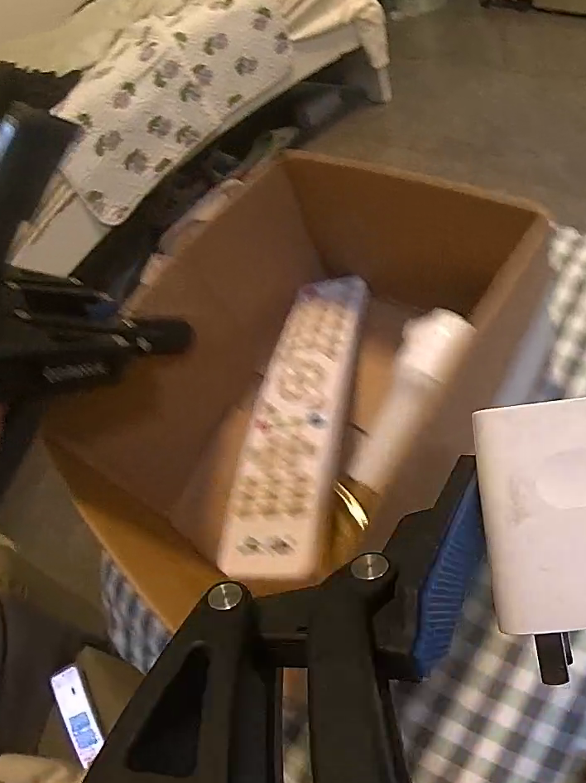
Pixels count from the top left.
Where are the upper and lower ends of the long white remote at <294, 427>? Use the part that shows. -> <340, 270> and <268, 588>
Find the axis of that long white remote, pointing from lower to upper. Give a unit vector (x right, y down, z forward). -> x=0.22, y=-0.73, z=0.65
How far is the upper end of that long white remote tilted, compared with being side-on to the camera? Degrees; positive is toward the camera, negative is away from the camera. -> -41
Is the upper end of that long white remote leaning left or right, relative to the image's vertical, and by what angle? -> 13° right
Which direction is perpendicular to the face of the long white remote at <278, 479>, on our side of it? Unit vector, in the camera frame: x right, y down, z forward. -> x=-0.37, y=-0.67, z=-0.64
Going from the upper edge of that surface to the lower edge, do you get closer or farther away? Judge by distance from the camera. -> closer
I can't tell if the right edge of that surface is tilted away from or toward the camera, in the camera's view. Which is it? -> toward the camera
